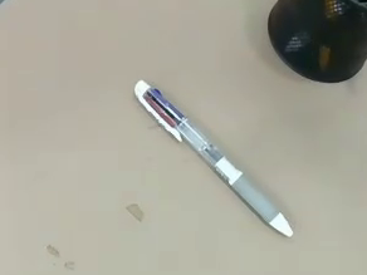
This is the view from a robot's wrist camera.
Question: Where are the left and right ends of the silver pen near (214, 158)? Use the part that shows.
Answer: (135, 85) and (292, 234)

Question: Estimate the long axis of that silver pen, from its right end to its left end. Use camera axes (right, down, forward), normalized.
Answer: [-0.72, -0.68, 0.14]

